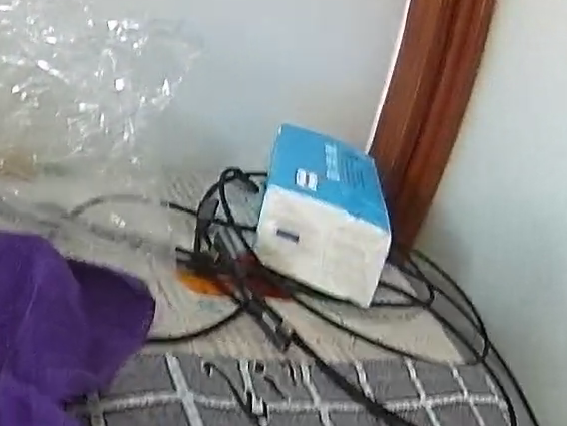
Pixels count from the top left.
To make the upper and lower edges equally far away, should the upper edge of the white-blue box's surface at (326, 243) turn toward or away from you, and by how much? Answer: Turn it 24 deg away from me
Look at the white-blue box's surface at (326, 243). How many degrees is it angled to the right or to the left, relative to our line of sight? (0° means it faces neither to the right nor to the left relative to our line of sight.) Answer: 1 deg to the left
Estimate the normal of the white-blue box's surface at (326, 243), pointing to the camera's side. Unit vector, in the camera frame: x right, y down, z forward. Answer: (-0.06, 0.36, -0.93)
